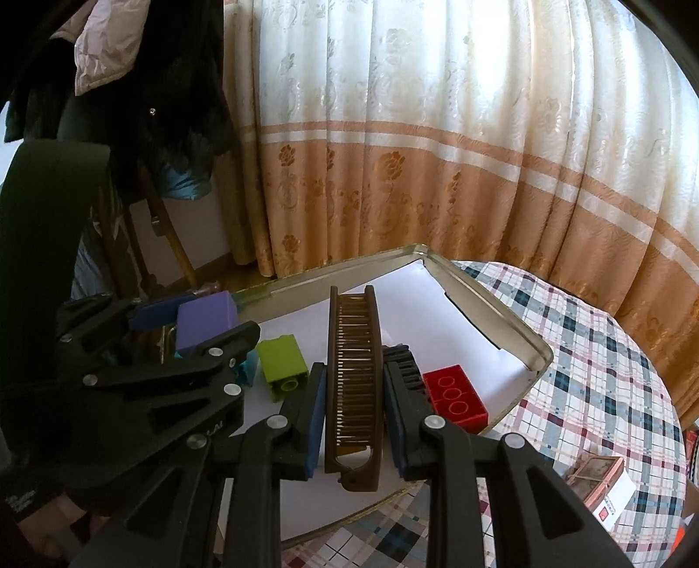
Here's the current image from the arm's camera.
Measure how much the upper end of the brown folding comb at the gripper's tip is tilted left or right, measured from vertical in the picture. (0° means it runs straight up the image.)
right by 1°
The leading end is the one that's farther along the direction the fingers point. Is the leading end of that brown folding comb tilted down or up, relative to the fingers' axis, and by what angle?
up by 35°
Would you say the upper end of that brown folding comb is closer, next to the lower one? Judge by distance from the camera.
no
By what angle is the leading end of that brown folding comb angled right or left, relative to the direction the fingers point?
right by 2°
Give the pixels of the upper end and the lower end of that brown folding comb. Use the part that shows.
x=356, y=285 and x=351, y=491
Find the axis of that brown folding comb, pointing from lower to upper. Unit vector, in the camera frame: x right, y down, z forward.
(0.03, -0.72, 0.69)
